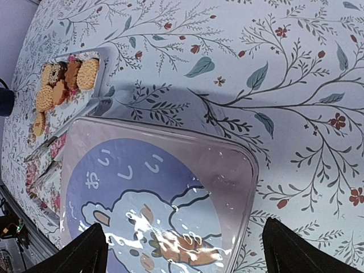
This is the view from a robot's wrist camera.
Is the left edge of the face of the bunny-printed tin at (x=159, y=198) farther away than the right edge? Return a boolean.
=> True
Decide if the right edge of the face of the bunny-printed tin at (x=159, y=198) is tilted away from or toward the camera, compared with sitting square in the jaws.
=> Toward
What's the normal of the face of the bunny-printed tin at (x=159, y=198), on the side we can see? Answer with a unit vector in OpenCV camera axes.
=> (-0.33, -0.04, -0.94)
